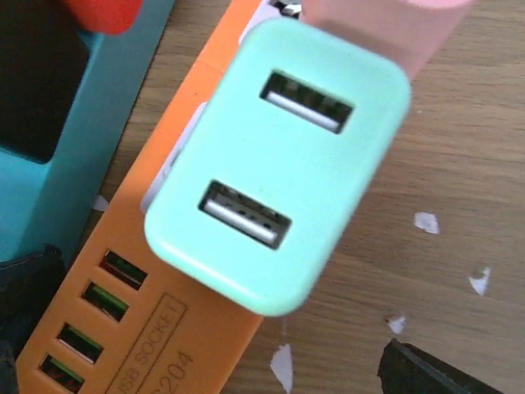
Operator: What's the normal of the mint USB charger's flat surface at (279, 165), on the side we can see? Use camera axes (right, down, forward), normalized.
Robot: (0.01, -0.21, -0.98)
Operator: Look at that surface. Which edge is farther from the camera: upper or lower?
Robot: Upper
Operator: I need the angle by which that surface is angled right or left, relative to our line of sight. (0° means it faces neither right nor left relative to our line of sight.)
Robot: Right by 3°
